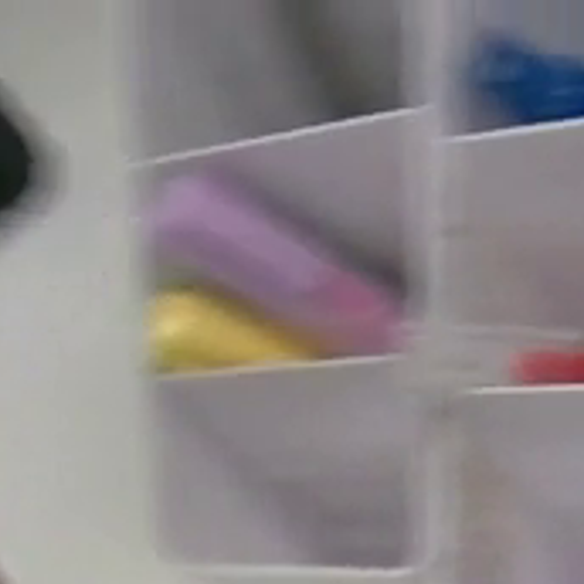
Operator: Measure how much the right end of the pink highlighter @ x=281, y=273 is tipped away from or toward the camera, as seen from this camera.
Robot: Away from the camera by 2 deg.
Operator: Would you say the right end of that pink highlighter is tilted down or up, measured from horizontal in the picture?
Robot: Down.
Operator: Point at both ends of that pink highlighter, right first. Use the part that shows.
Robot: x=400, y=344 and x=155, y=198
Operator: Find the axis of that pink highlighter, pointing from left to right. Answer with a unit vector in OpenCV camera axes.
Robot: (0.88, 0.48, 0.05)
